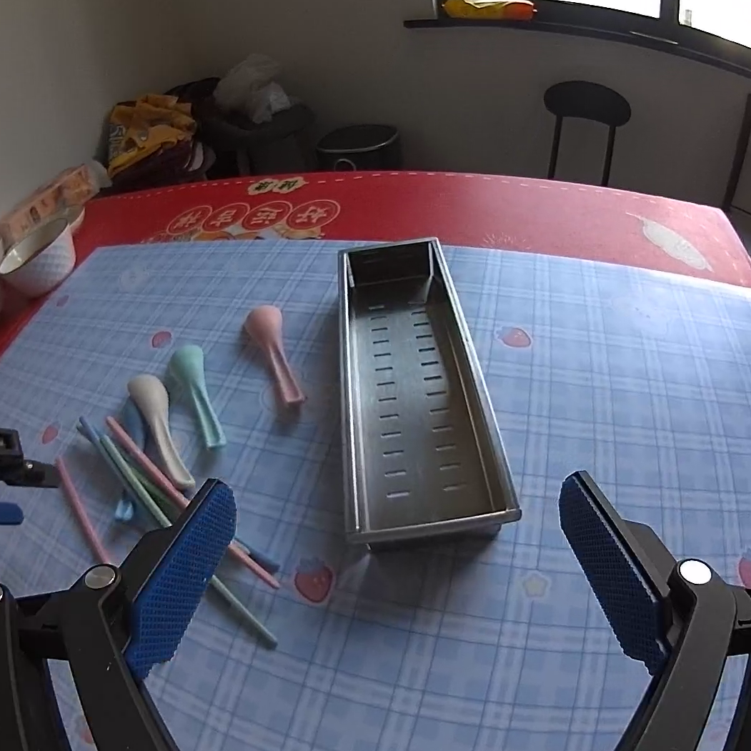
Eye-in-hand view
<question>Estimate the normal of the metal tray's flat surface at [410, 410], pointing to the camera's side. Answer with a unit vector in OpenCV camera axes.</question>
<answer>[-0.13, -0.65, -0.75]</answer>
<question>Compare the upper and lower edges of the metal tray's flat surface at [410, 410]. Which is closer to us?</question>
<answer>Lower.</answer>
